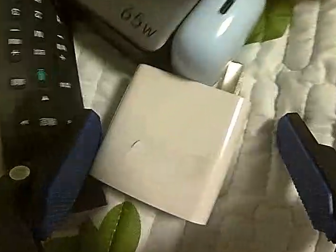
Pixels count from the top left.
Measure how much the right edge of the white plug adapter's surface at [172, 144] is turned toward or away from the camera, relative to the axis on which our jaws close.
Toward by 8 deg.
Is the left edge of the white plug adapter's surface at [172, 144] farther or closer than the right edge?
Farther.
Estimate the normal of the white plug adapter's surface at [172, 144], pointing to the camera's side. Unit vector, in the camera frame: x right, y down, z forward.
(-0.21, -0.10, -0.97)
